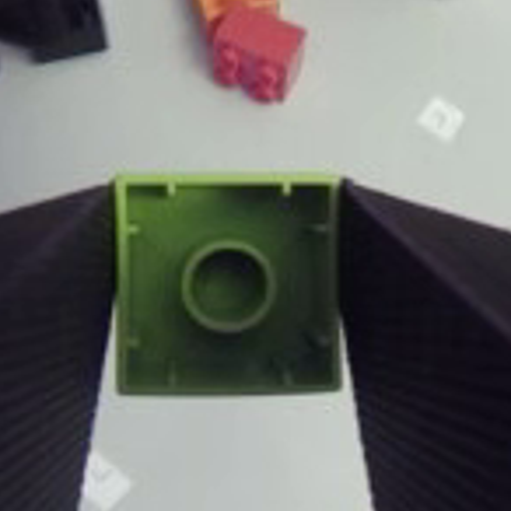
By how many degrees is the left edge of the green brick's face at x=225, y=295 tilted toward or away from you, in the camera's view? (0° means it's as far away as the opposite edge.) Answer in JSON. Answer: {"direction": "toward", "degrees": 4}
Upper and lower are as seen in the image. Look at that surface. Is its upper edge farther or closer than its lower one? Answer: Closer
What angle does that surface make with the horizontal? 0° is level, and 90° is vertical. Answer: 25°
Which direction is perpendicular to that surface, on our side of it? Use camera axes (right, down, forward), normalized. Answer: x=0.11, y=0.16, z=-0.98
